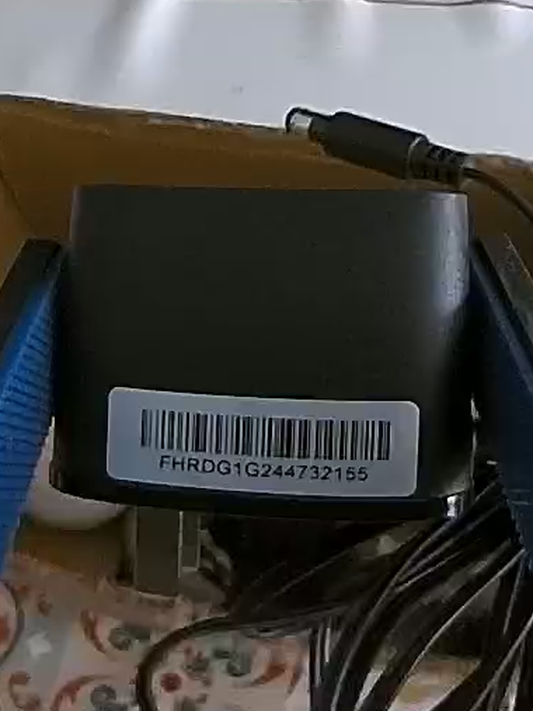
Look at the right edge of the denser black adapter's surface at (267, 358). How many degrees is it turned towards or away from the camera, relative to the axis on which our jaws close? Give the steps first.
Normal (right, down, forward): [-0.08, 0.02, -1.00]
Line between the fingertips: [1.00, 0.00, 0.01]
Result: 5° towards the camera.
